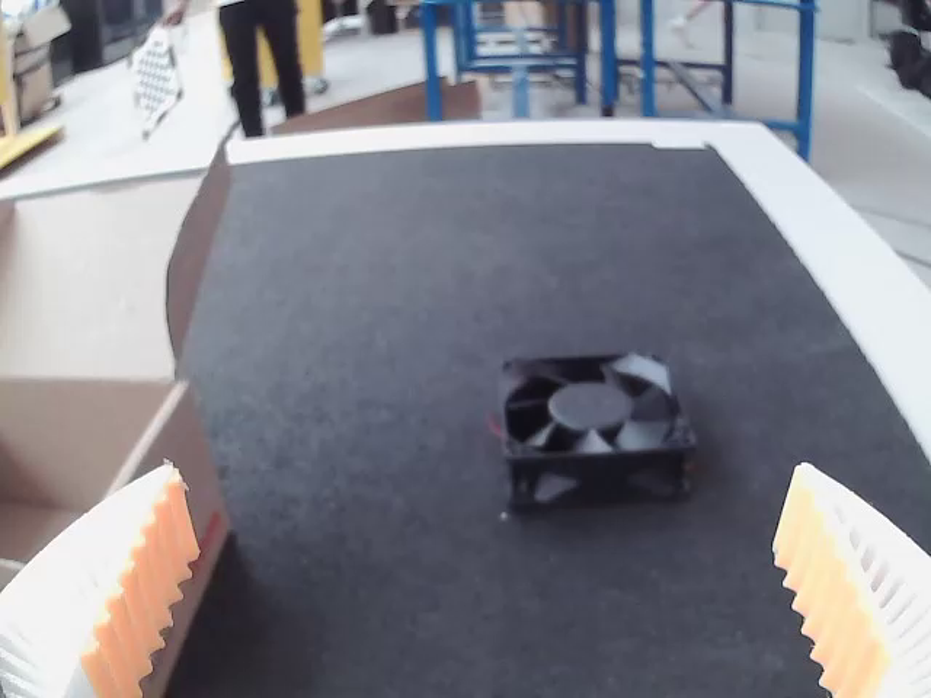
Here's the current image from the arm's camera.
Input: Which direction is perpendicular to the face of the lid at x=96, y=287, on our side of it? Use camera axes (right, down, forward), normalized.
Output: [-0.10, -0.51, -0.85]
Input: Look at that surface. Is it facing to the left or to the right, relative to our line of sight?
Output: To the left.
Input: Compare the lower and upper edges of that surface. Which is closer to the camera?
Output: The lower edge.
